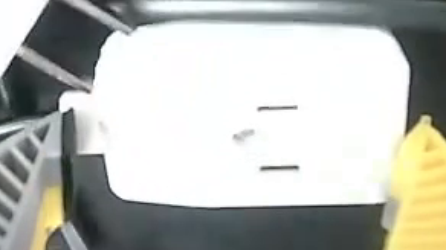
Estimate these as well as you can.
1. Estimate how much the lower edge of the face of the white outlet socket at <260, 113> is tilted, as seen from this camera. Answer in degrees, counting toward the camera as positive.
-23
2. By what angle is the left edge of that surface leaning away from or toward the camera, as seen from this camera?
8 deg toward the camera.
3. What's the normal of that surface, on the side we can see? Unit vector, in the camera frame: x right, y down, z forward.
(0.07, 0.40, -0.92)
